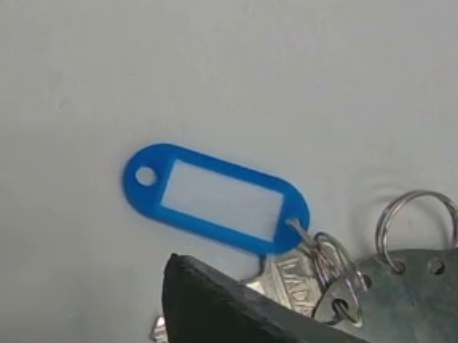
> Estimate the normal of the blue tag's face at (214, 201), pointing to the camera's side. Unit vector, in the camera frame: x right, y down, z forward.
(0.34, -0.24, -0.91)
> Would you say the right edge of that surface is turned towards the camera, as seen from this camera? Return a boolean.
False
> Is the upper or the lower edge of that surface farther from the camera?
The upper edge.
